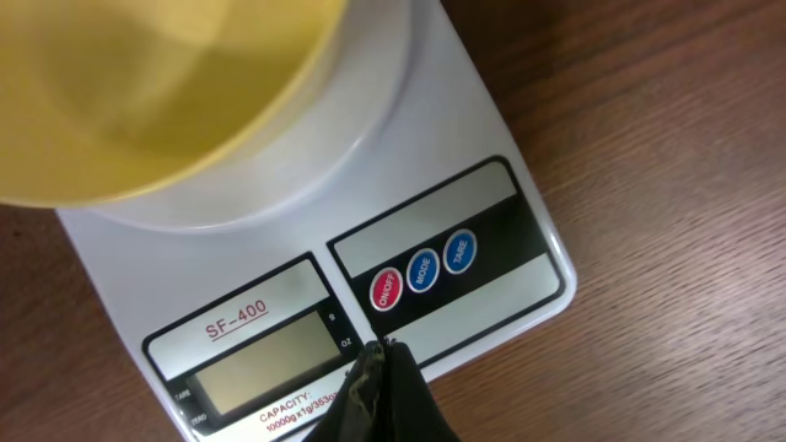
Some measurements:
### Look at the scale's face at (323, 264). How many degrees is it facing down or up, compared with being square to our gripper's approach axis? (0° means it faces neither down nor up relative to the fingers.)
22 degrees up.

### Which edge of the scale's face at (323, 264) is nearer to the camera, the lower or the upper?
The upper edge.

